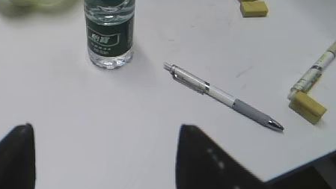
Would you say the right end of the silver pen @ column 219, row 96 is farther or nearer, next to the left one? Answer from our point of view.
nearer
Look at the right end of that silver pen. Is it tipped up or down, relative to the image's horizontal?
down
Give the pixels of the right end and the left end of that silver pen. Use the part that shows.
column 283, row 129 and column 162, row 66
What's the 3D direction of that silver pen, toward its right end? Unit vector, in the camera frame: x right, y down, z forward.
(0.84, 0.48, -0.27)
